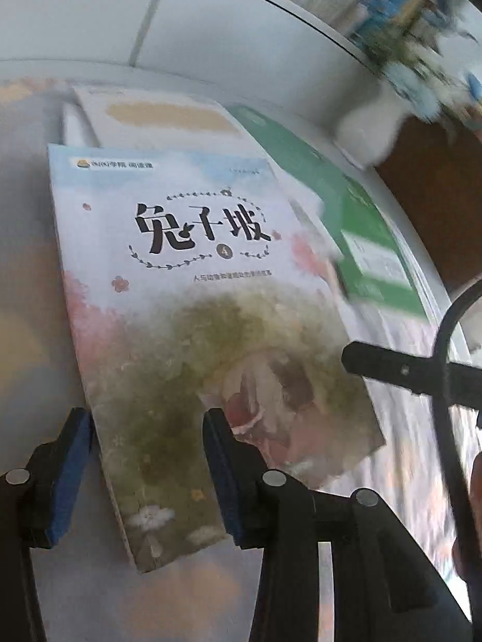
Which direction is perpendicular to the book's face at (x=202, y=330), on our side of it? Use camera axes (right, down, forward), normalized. (0.49, -0.38, -0.79)
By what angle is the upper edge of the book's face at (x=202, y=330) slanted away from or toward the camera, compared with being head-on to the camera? 22 deg away
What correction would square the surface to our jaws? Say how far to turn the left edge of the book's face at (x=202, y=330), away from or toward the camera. Turn it 13 deg away from the camera
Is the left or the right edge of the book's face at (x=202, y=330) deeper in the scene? Right
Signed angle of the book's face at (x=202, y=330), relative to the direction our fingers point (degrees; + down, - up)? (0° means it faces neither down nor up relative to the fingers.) -36
